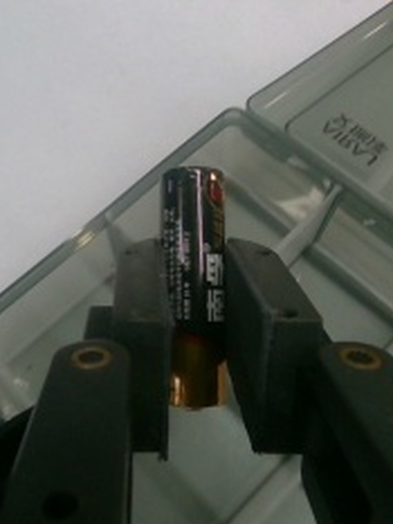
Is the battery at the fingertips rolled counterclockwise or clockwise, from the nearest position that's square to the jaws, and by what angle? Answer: 1 degree counterclockwise.
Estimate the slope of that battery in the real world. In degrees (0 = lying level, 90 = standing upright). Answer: 11 degrees.
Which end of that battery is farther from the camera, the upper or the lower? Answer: The upper end.
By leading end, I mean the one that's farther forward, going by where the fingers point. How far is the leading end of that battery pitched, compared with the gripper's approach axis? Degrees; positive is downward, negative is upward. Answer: -59
